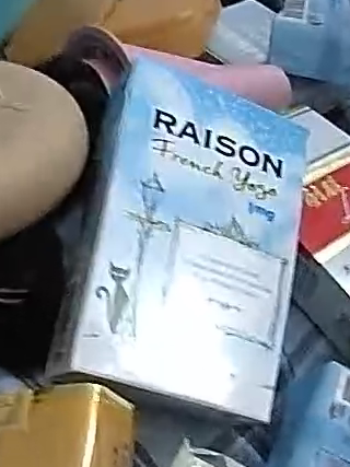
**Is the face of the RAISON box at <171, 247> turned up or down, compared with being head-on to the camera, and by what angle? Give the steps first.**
Normal (right, down, forward): (0.42, -0.27, -0.86)
Result: Up by 16°

